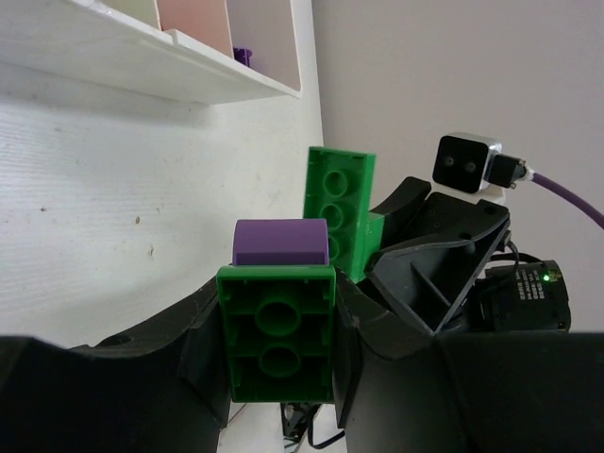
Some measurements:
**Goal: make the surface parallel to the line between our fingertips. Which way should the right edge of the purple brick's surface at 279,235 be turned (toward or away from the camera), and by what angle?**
Turn it toward the camera by 5 deg.

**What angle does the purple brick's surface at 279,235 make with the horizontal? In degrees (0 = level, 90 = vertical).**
68 deg.

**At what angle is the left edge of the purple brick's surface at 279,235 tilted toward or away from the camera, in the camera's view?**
Toward by 3 deg.

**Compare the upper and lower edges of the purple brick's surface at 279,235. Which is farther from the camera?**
Upper.

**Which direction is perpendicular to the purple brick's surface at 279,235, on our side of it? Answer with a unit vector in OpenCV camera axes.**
x=0.08, y=-0.64, z=-0.77

